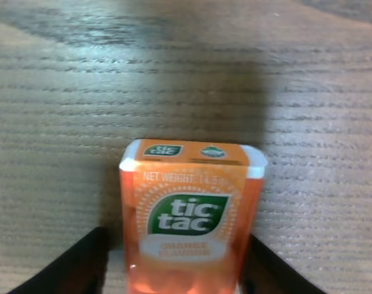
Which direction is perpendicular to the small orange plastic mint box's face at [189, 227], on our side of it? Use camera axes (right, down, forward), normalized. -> (0.08, 0.37, -0.93)
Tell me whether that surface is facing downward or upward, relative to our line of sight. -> downward
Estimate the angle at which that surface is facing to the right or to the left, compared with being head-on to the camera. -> to the right by 6 degrees
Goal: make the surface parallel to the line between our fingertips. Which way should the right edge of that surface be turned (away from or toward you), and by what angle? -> turn it toward me by 4 degrees
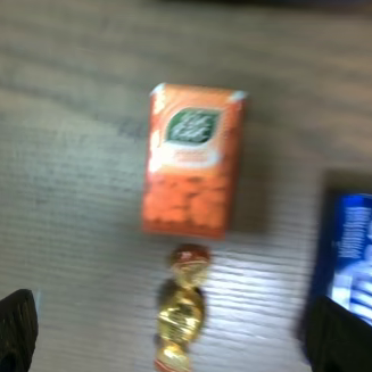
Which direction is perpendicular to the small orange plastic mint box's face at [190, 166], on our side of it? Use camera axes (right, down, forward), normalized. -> (0.00, 0.13, -0.99)
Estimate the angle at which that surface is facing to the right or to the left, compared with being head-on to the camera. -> 0 degrees
